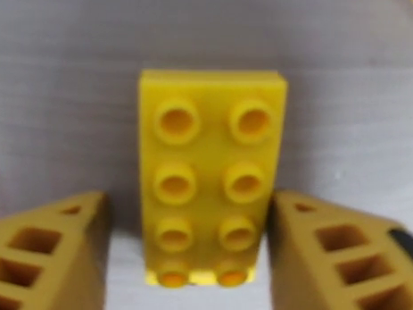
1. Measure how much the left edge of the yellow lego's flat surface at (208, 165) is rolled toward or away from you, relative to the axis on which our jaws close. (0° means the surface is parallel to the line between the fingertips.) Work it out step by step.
Normal (right, down, forward): x=0.07, y=0.45, z=-0.89
Line between the fingertips: x=1.00, y=-0.01, z=0.08
Result: 0 deg.
